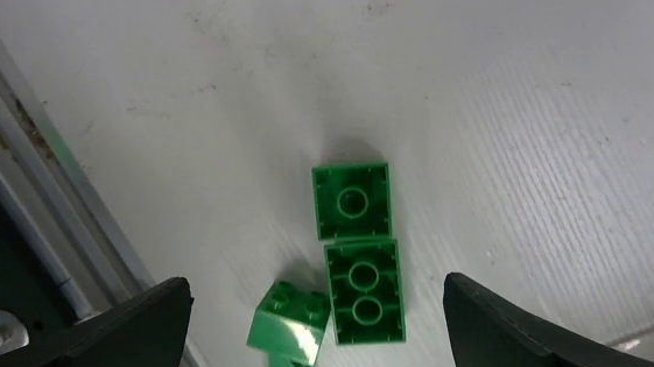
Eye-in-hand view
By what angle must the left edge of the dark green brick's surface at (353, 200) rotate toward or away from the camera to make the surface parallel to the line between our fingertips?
turn it toward the camera by 5 deg
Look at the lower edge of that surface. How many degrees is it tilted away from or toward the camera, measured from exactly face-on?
away by 6 deg
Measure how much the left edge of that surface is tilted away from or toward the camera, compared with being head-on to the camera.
away by 2 deg
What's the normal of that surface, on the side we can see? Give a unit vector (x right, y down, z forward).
[-0.10, 0.07, -0.99]
